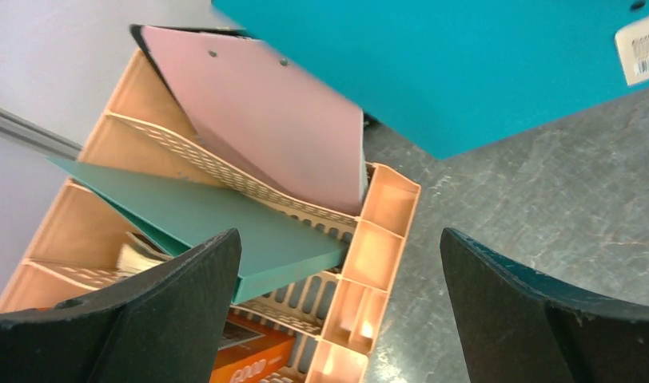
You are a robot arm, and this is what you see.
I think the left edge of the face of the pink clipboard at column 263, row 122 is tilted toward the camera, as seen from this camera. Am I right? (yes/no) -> no
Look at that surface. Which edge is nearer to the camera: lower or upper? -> the upper edge
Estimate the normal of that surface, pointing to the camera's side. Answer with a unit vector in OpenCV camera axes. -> [-0.28, 0.82, -0.50]
